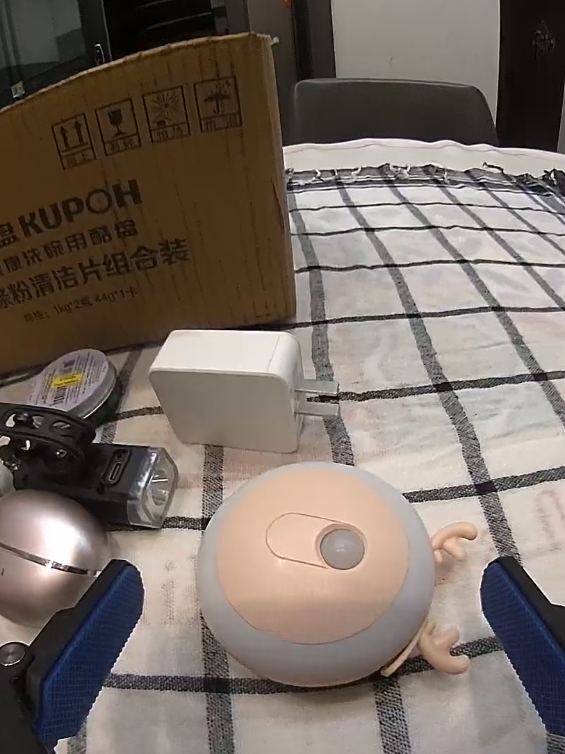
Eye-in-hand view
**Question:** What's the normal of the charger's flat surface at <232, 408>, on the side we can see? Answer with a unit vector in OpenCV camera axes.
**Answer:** [-0.20, 0.68, -0.71]

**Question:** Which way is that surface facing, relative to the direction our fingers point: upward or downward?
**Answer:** Down

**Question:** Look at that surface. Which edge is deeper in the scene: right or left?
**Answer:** Left

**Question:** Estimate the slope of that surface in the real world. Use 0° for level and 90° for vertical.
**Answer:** 90°

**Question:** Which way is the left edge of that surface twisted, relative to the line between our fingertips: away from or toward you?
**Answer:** Away

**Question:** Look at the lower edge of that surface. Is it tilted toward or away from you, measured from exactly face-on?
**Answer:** Away

